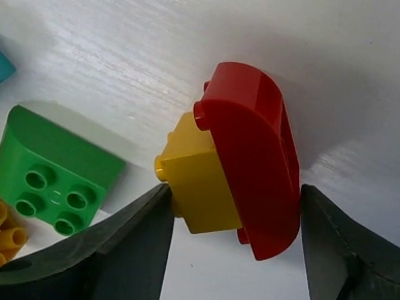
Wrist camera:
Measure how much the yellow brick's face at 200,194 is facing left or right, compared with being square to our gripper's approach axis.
5° left.

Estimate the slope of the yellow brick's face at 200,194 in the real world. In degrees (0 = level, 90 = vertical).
2°.

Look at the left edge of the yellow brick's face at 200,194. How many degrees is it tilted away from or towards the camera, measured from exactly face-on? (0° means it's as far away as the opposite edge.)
15° away from the camera.

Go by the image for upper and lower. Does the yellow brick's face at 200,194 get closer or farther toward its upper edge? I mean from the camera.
Closer.

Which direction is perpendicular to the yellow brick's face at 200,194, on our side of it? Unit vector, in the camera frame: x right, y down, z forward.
(-0.20, 0.55, -0.81)

